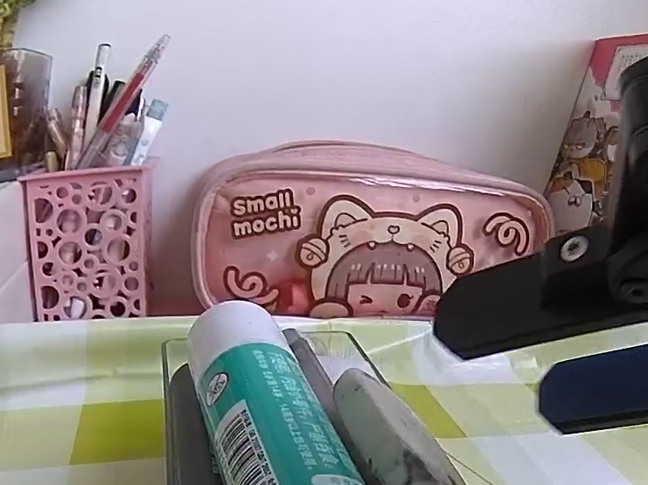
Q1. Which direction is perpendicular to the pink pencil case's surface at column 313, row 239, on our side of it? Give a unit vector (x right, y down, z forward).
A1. [0.16, 0.18, -0.97]

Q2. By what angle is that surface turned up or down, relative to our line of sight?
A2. down by 10 degrees

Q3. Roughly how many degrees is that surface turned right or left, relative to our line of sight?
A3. right by 8 degrees

